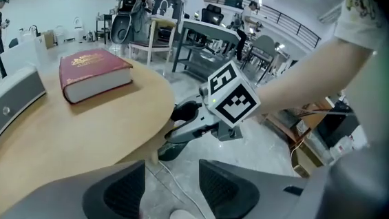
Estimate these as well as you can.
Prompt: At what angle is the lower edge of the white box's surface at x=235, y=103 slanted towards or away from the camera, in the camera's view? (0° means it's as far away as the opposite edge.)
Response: Away by 29 deg

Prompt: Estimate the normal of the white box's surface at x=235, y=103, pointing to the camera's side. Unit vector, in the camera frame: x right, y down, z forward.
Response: x=0.04, y=0.51, z=-0.86

